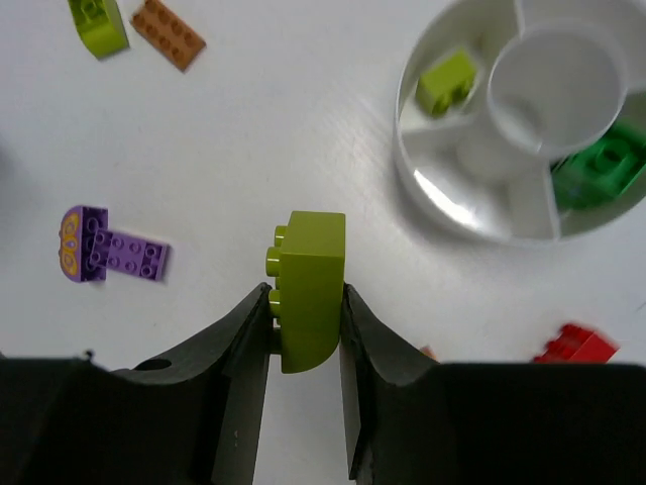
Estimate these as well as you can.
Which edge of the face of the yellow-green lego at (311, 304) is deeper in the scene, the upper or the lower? Lower.
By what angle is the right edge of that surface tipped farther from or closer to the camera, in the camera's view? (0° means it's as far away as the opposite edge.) 5° closer.
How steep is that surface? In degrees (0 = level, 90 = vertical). 28°.
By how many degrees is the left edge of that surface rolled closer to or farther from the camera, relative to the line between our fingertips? 2° farther.
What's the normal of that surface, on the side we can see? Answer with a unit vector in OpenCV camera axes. (-0.04, 0.45, -0.89)
